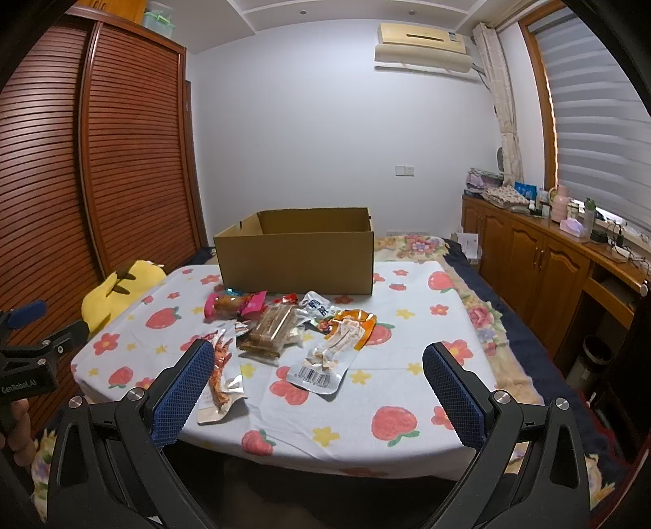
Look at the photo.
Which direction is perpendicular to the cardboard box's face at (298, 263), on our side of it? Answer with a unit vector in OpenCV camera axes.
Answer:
(-0.11, 0.43, -0.90)
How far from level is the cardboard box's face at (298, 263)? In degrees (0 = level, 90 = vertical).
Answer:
88°.
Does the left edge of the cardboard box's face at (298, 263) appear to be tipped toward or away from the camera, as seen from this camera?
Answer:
Away.
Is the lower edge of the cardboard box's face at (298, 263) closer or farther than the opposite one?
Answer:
Farther.
